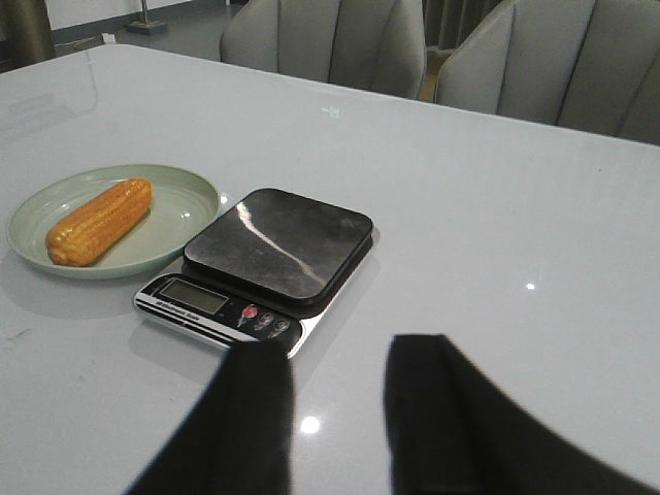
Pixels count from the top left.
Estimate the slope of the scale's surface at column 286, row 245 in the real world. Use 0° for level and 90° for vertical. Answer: 1 degree
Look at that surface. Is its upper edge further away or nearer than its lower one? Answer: further away
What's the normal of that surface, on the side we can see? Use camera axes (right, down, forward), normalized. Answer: [0.04, -0.81, -0.59]
